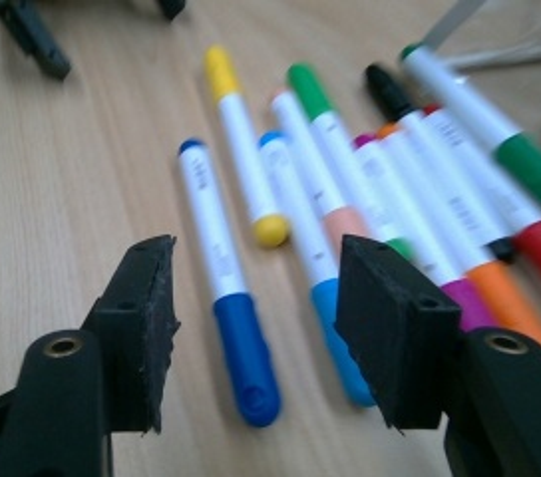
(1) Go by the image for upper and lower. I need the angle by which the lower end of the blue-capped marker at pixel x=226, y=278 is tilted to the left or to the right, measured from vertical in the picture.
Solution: To the right by 15 degrees.
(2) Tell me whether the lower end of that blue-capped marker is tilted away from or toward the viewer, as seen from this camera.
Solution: Toward the viewer.
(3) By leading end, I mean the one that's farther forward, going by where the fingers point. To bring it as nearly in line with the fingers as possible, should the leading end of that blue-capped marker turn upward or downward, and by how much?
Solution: Turn it downward by 39 degrees.
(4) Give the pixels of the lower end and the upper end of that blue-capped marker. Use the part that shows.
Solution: x=265, y=425 and x=188, y=139
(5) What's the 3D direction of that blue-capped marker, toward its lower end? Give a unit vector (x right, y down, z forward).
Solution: [0.29, 0.82, -0.50]
